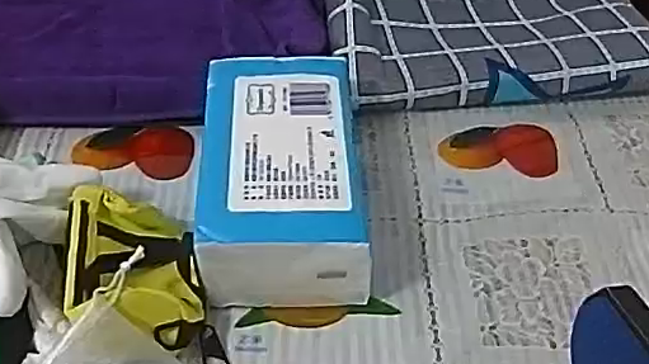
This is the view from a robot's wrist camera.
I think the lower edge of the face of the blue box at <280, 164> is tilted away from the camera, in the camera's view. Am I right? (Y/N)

N

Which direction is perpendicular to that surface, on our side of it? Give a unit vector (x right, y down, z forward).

x=0.02, y=-0.70, z=-0.71

